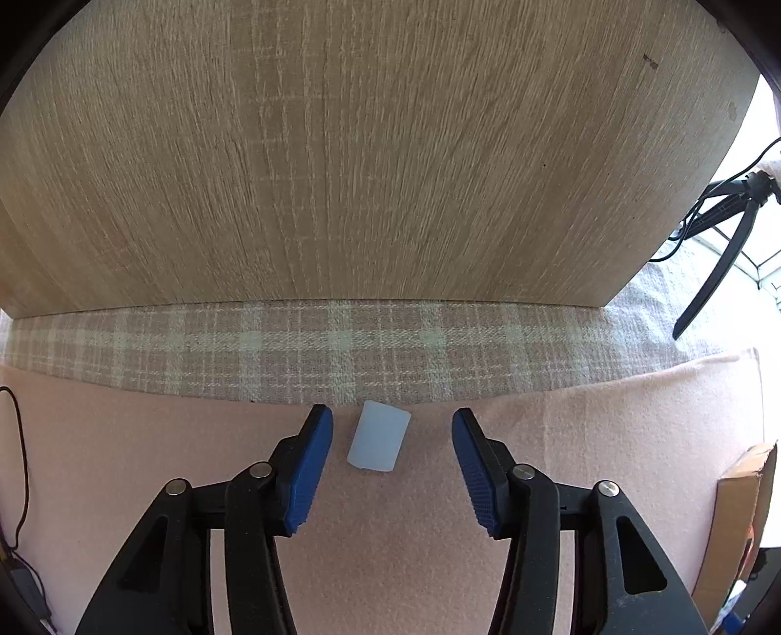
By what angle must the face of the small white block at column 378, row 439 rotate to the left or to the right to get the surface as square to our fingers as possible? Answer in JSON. {"turn": "left", "degrees": 8}
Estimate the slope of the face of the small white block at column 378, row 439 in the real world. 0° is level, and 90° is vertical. 1 deg
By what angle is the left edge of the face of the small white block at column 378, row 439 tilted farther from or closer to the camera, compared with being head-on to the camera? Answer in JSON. {"direction": "closer", "degrees": 5}
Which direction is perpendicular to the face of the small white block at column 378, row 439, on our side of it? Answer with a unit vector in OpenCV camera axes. x=0.13, y=-0.36, z=-0.92
